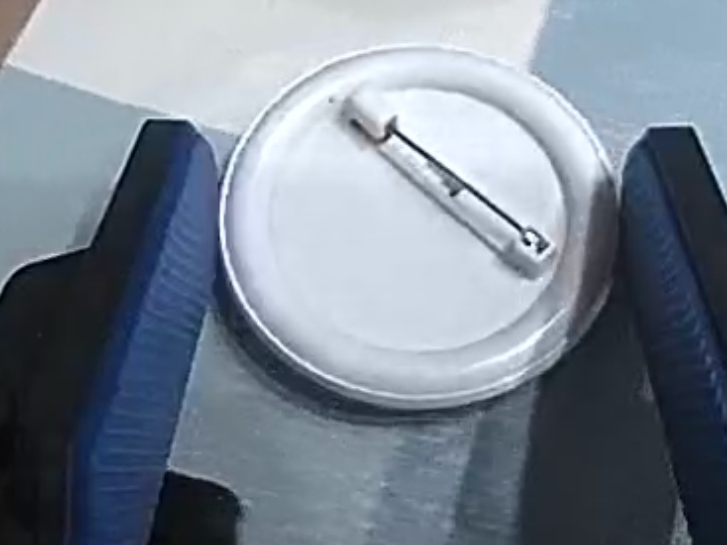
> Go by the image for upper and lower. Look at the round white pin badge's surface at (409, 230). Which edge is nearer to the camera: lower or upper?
Lower.
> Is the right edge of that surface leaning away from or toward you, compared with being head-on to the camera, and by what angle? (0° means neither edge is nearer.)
Toward by 3°.
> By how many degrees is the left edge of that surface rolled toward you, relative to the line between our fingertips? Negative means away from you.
-2
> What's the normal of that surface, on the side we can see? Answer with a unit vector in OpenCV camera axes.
x=-0.08, y=-0.29, z=-0.95
